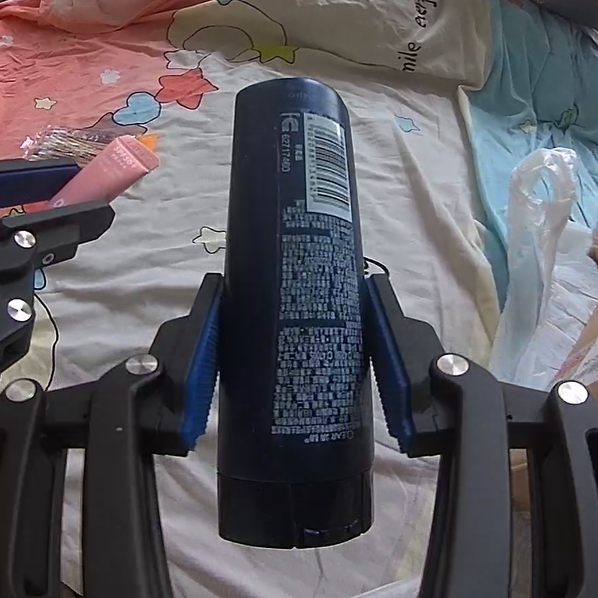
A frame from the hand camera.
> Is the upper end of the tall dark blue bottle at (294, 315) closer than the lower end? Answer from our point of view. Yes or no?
No.
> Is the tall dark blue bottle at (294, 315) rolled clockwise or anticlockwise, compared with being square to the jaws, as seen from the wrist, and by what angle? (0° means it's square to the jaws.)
0 degrees.
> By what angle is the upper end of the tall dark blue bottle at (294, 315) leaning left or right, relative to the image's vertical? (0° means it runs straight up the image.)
0 degrees.
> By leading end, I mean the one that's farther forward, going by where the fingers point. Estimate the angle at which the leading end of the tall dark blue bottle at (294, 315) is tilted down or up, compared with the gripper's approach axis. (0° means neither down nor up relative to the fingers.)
47 degrees up.
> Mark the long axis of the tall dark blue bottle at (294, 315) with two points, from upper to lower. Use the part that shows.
(295, 78) and (293, 547)
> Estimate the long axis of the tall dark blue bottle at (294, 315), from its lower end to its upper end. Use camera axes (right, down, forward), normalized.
[0.00, -0.98, 0.20]
